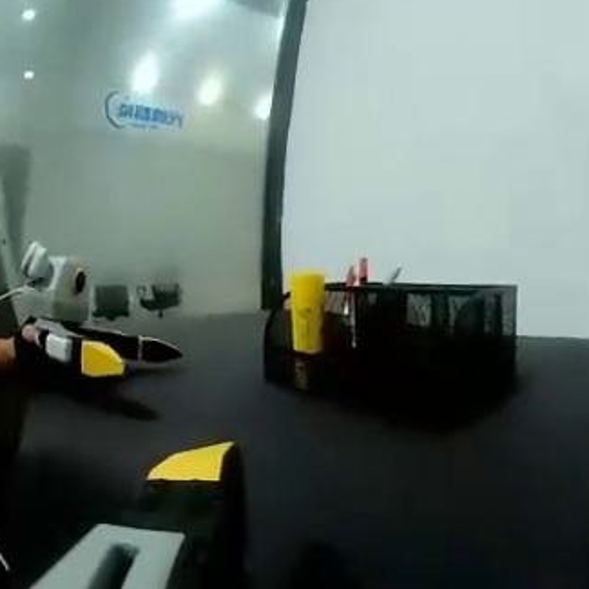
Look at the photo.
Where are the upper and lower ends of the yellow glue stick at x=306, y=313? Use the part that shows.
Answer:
x=307, y=272 and x=307, y=354
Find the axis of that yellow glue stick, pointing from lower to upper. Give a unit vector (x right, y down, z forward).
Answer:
(0.03, -1.00, 0.01)
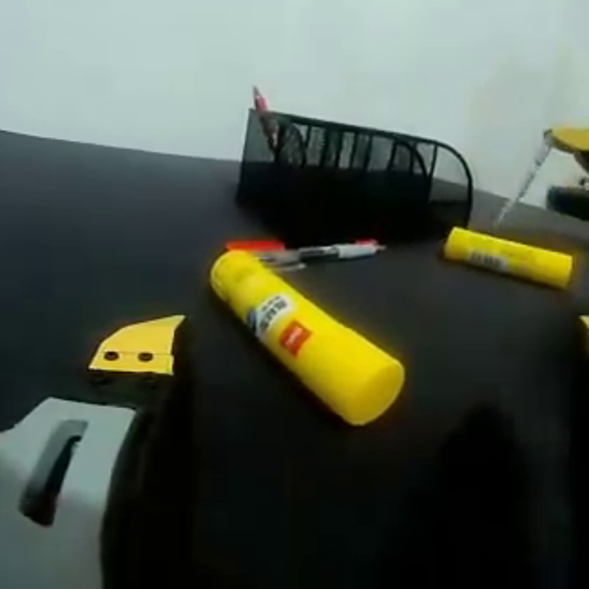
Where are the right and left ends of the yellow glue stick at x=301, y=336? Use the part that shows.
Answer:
x=388, y=407 and x=221, y=256
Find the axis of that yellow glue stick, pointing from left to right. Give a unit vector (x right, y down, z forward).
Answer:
(0.53, 0.45, -0.71)
